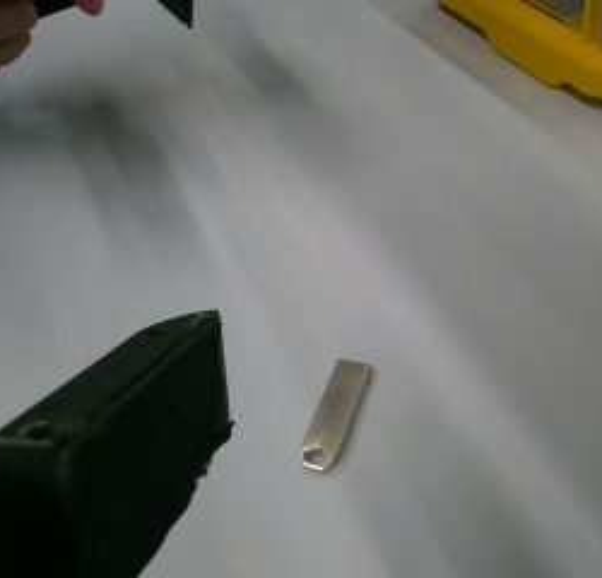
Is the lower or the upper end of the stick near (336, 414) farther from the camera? upper
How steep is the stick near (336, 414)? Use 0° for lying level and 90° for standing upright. 1°
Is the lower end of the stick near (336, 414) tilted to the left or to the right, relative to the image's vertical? left
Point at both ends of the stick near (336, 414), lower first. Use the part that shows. (313, 470) and (357, 361)
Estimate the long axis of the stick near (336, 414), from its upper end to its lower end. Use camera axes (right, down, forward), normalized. [-0.40, 0.79, -0.45]
